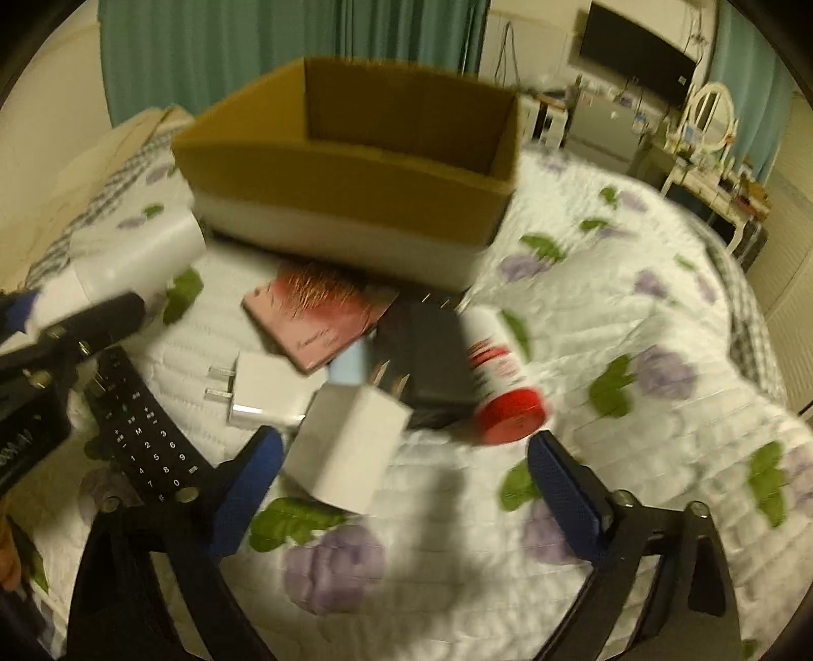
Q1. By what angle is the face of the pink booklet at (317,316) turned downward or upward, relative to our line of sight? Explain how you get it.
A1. Normal (right, down, forward): x=0.30, y=-0.60, z=-0.74
Result: up by 40 degrees

